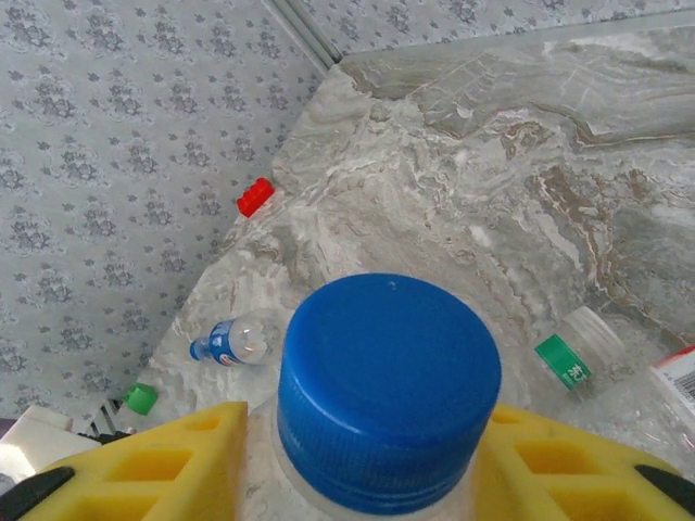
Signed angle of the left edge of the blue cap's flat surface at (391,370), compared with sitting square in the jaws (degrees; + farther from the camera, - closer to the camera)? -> -3
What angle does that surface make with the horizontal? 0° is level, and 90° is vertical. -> 40 deg
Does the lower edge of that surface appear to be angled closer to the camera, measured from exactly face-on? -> Yes
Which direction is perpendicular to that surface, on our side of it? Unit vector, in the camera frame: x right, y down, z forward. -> [0.04, -0.74, -0.68]
